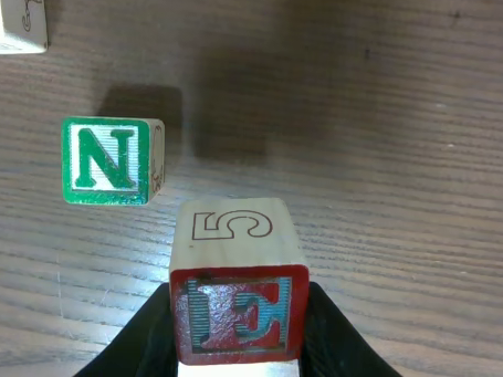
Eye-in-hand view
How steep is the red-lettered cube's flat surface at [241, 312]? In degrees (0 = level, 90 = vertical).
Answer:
12 deg
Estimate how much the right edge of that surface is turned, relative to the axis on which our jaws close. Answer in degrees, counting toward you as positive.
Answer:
-2
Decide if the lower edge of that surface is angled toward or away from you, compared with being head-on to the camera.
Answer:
Away from me
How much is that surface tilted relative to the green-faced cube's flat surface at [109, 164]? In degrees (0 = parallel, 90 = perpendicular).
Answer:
13 deg
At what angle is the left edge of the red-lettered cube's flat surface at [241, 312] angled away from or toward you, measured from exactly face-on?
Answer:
Toward me by 4 deg
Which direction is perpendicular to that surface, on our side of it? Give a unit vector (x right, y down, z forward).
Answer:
(0.08, 0.39, -0.92)
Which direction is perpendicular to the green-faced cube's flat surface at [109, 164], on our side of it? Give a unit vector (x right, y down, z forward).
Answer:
(0.08, 0.17, -0.98)
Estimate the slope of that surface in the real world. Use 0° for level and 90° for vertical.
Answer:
1 deg
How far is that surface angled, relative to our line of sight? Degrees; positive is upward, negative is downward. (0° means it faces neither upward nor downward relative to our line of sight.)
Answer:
-7
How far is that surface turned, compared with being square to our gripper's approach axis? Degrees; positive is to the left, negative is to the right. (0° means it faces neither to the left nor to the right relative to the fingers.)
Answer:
-2
